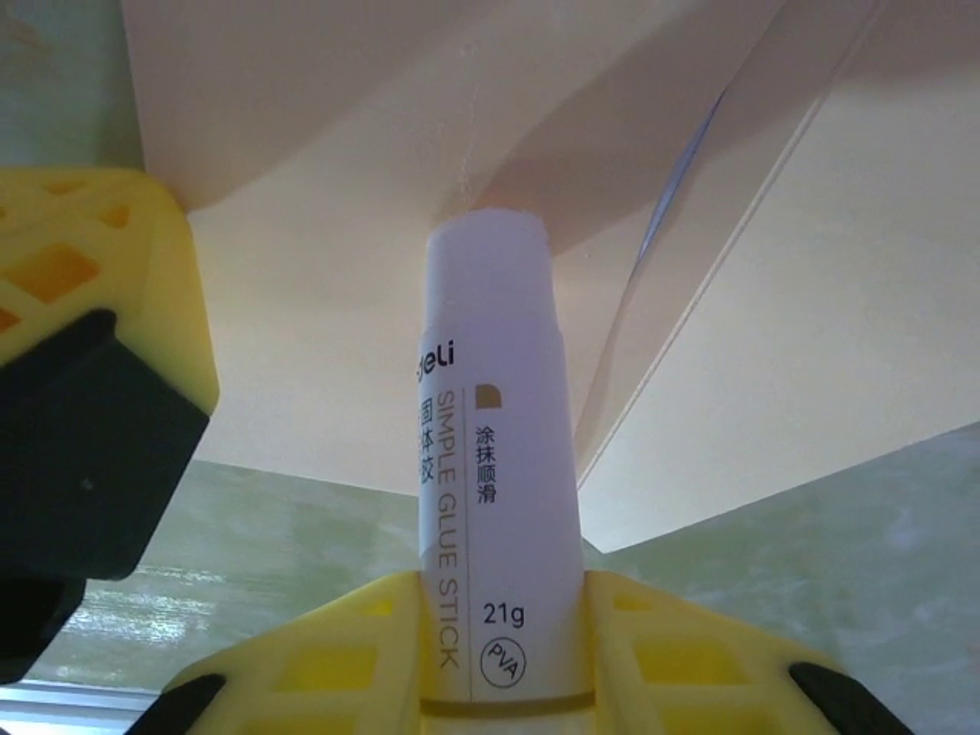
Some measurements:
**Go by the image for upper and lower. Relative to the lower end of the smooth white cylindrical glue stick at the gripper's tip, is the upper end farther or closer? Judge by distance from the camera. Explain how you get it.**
Ends: upper (473, 212); lower (516, 702)
Axis, lower to upper (right, down, forward): (-0.08, -0.93, 0.36)
Result: Farther

